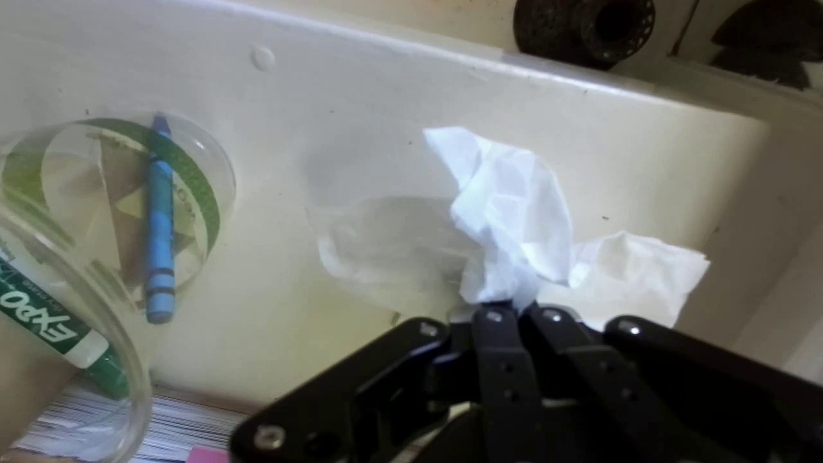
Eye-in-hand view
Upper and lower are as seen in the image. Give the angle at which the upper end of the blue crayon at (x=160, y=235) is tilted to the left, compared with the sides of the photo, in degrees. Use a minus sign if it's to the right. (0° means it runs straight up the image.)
0
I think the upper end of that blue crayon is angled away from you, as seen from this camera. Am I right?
yes
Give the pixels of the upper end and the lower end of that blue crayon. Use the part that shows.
(x=159, y=147) and (x=160, y=323)
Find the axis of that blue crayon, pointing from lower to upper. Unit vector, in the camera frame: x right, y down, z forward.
x=-0.24, y=-0.86, z=0.45
